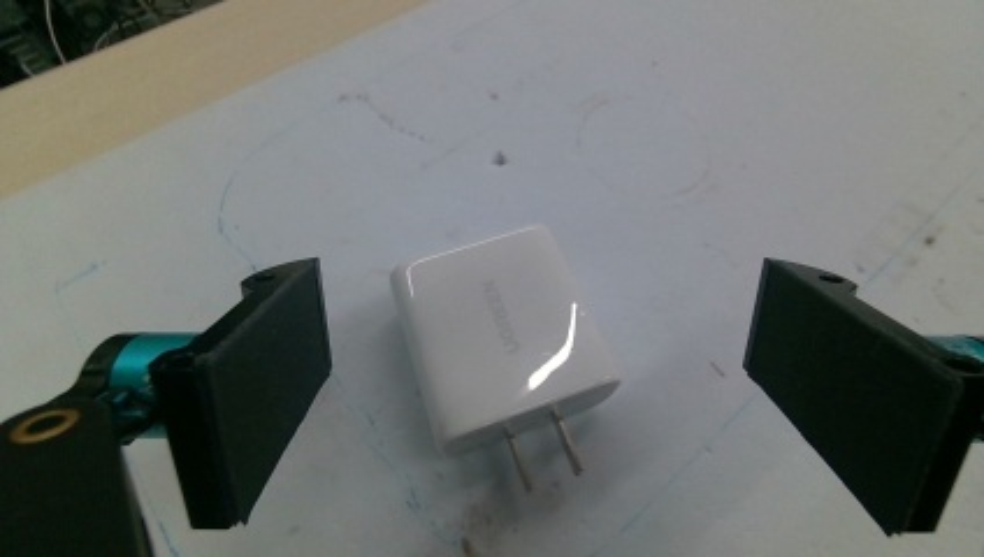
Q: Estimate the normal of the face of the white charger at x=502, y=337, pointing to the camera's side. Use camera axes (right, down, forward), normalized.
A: x=0.03, y=-0.50, z=-0.87
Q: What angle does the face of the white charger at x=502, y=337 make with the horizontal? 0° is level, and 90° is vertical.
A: 1°
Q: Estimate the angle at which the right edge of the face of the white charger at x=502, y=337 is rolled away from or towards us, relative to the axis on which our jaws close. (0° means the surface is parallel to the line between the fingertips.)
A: away by 2°
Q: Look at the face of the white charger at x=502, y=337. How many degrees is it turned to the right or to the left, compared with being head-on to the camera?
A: right by 3°
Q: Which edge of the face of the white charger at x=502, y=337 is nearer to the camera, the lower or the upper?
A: lower
